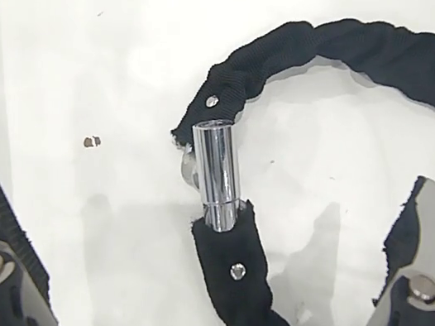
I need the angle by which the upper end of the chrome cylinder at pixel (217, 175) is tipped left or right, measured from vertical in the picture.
left by 6 degrees

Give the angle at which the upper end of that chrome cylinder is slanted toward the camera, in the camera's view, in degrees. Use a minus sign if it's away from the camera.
5

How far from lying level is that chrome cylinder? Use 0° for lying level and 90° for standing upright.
13 degrees

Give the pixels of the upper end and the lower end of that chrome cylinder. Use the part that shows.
(211, 120) and (222, 231)

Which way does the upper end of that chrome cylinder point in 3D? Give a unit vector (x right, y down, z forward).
x=-0.10, y=-0.99, z=-0.05

